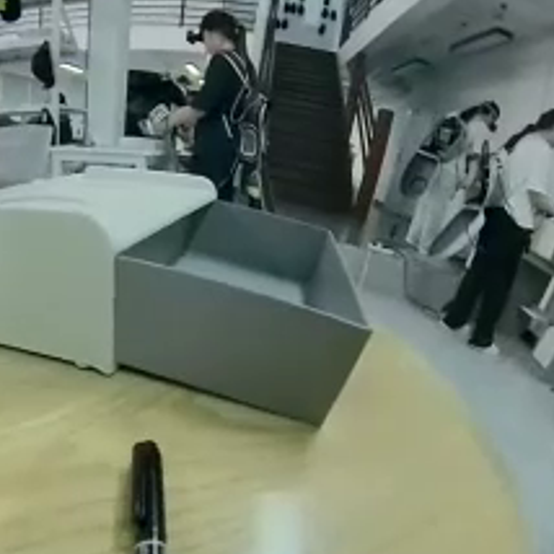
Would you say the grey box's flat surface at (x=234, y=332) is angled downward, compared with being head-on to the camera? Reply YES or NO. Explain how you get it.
Normal (right, down, forward): (-0.05, 0.28, -0.96)
Result: YES

